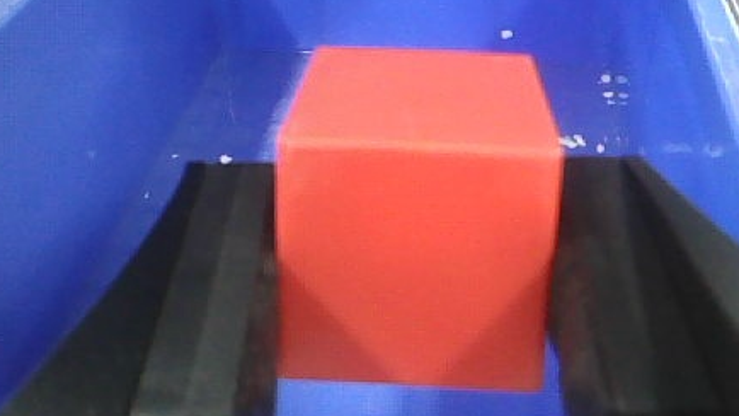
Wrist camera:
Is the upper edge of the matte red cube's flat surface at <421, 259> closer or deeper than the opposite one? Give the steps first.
Normal (right, down, forward): (-0.03, 0.58, -0.82)
Result: closer
